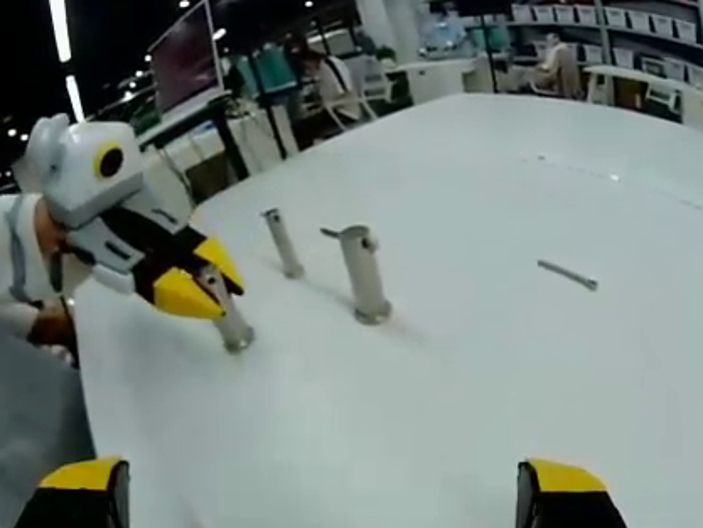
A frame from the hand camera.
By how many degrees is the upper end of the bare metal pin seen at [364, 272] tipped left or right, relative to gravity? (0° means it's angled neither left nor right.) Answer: 2 degrees right.
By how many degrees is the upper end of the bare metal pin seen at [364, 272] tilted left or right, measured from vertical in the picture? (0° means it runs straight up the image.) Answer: 12 degrees left.
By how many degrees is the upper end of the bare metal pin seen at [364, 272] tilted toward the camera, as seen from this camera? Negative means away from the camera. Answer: 33
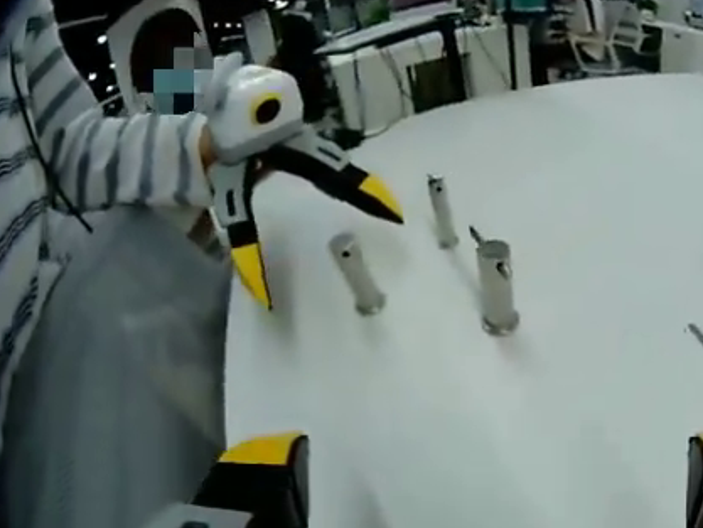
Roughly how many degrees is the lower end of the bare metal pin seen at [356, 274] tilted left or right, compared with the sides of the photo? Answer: 25 degrees right.
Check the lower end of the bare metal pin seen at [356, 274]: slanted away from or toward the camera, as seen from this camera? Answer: Away from the camera.
